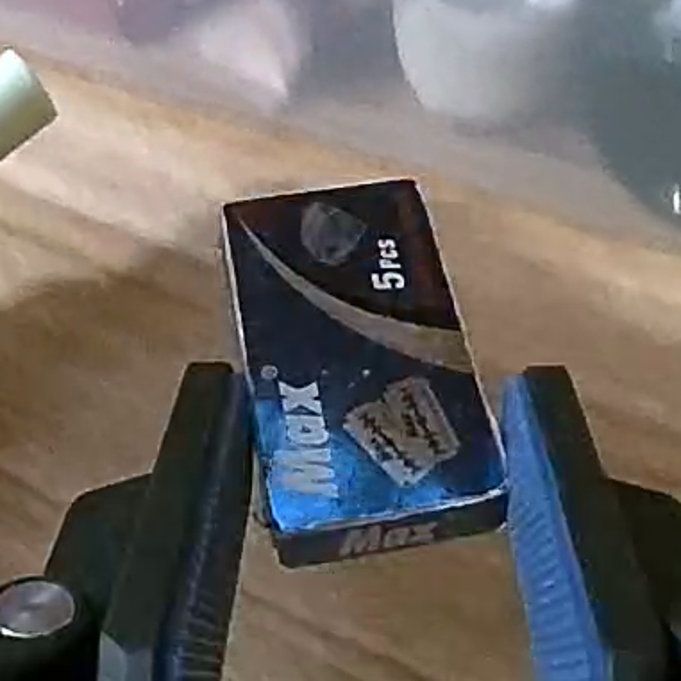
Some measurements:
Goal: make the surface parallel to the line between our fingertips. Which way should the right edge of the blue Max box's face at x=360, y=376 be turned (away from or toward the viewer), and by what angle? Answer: 0 deg.
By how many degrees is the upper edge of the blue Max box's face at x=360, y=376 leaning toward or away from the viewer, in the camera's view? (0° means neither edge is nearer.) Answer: Away by 29 deg.
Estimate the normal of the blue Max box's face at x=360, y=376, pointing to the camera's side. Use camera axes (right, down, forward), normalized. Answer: x=-0.01, y=-0.51, z=-0.86
